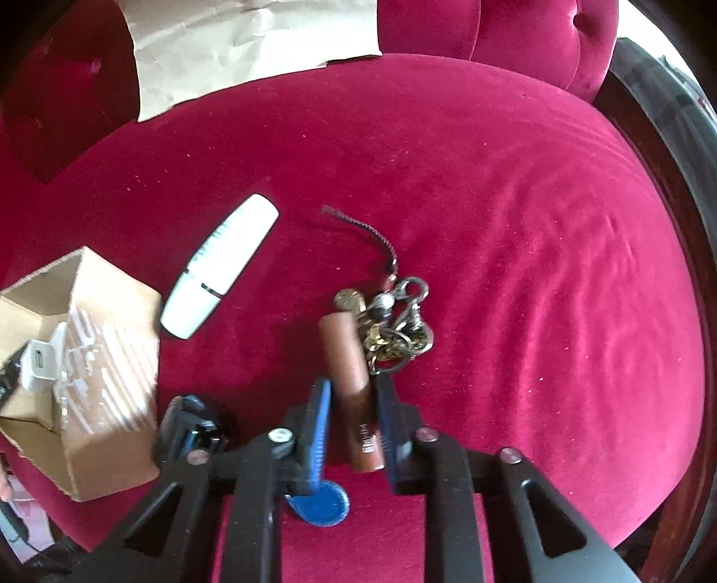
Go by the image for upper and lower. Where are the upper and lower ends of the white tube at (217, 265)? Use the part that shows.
(269, 201) and (171, 333)
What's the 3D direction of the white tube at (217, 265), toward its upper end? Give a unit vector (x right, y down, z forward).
x=0.56, y=-0.80, z=0.23
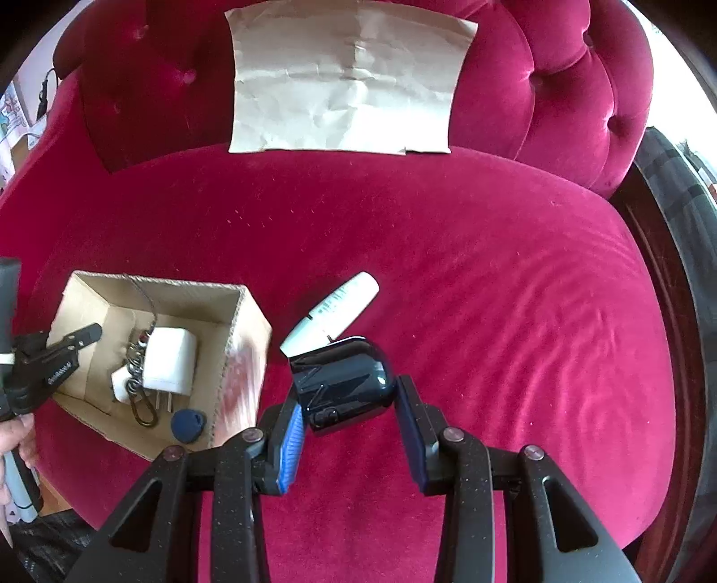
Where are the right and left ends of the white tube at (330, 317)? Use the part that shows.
(374, 278) and (286, 357)
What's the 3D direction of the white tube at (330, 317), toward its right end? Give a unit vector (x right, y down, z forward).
x=0.71, y=-0.63, z=0.33
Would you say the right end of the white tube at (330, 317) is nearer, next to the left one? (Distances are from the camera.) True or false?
false
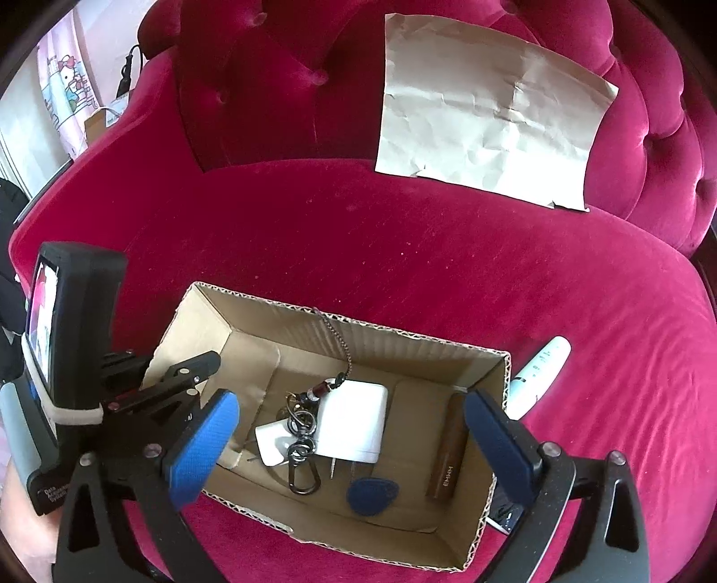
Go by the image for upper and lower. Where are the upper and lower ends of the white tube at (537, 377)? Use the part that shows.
(565, 338) and (506, 414)
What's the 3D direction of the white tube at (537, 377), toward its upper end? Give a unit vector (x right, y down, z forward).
x=0.79, y=-0.56, z=0.24
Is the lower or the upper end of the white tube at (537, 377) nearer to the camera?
lower
